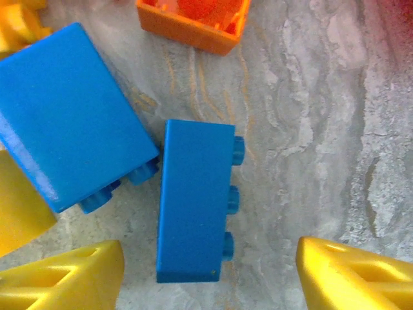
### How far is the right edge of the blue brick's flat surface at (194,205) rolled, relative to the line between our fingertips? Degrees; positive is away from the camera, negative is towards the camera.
10

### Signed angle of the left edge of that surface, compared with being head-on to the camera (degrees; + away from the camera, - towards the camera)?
-8

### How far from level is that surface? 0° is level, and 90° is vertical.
0 degrees

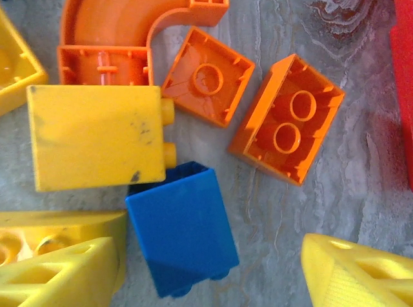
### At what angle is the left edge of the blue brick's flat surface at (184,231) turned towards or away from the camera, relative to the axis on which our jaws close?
towards by 16 degrees

